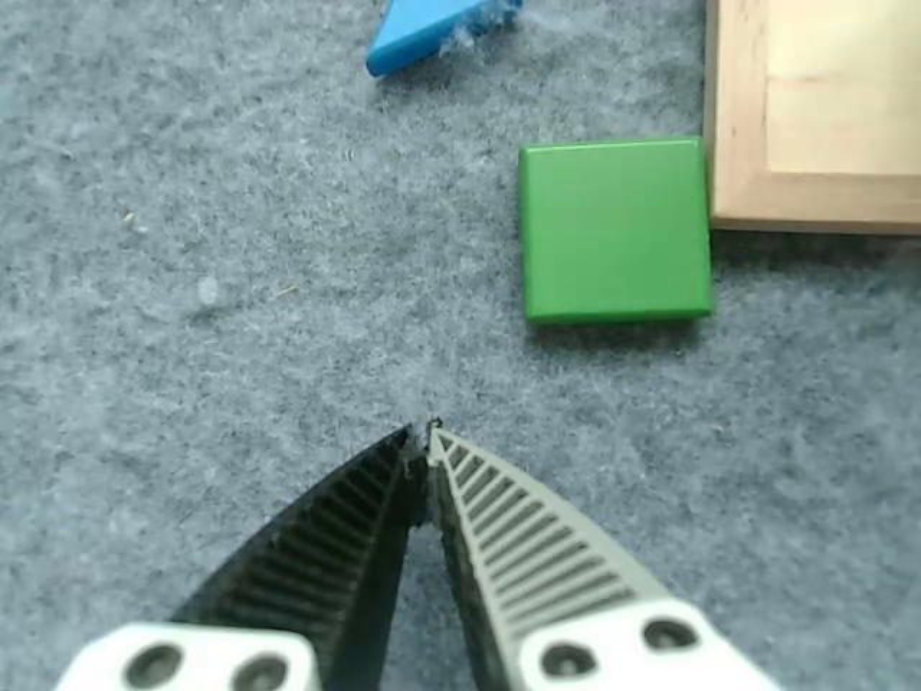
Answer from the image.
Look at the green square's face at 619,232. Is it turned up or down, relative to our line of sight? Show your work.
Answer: Normal (right, down, forward): x=-0.06, y=-0.07, z=-1.00
Result: Up
